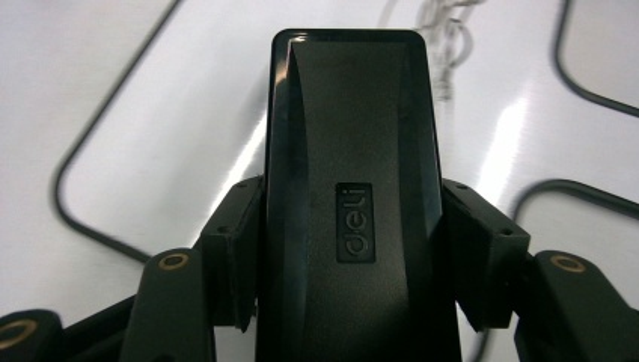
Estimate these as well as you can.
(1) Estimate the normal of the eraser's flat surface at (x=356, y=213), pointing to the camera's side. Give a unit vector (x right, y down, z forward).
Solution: (0.02, -0.30, -0.96)
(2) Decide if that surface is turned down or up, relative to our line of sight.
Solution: up
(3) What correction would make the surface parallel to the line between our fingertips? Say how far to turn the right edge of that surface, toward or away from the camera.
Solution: turn it toward the camera by 1 deg
